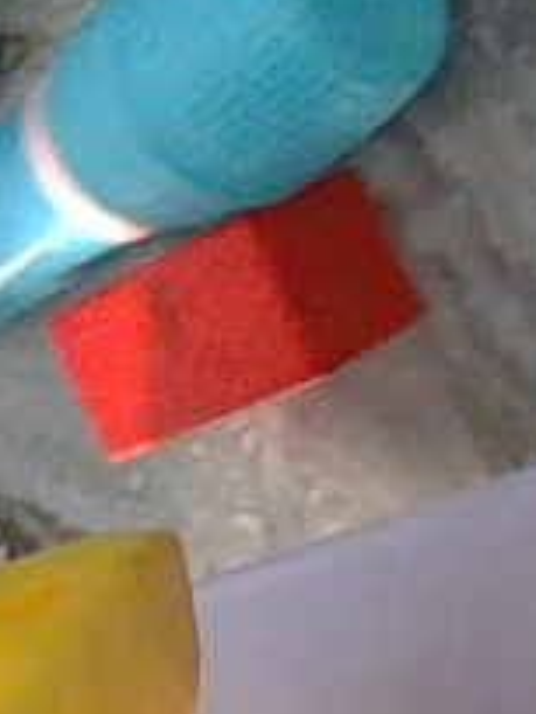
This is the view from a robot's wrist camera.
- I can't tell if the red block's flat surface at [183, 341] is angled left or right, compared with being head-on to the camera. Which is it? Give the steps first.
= Normal (right, down, forward): x=-0.66, y=0.34, z=-0.67
Result: Left.
